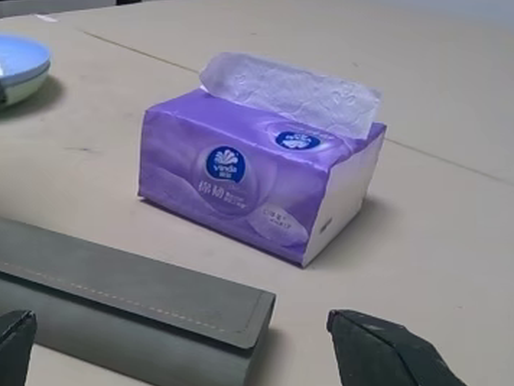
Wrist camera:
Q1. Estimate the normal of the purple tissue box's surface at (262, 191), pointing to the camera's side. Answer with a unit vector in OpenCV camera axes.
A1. x=-0.45, y=0.38, z=-0.81

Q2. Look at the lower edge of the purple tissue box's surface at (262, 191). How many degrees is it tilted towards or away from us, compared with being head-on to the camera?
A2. 25° away from us.

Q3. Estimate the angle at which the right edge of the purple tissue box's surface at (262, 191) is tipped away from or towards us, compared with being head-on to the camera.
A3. 28° towards us.

